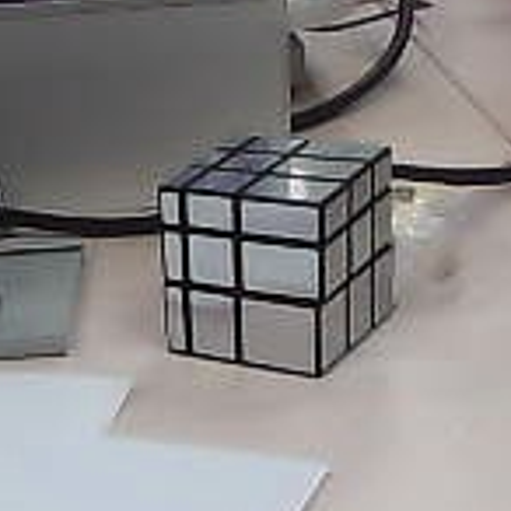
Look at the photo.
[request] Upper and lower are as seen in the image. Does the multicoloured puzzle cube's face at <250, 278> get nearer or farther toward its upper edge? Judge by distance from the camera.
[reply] nearer
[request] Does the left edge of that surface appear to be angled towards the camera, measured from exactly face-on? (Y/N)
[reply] N
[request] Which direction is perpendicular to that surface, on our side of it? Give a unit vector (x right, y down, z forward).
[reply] x=-0.46, y=0.32, z=-0.83
